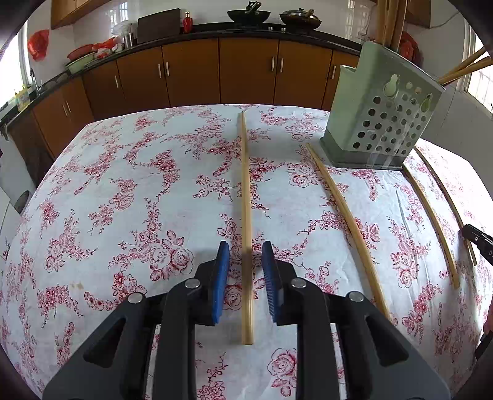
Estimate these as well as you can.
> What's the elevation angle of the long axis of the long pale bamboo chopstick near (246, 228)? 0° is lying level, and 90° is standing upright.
0°
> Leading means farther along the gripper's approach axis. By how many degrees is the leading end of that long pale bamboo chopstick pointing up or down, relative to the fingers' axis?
36° up
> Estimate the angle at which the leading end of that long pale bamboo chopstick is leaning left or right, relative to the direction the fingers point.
1° left
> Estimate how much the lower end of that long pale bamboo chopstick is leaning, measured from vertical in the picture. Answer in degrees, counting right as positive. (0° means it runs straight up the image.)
1
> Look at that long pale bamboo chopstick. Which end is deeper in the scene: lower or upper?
the upper end
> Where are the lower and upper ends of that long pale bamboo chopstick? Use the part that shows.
(248, 344) and (244, 111)
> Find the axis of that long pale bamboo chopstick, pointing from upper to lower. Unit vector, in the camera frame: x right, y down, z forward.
(0.02, 0.79, -0.62)
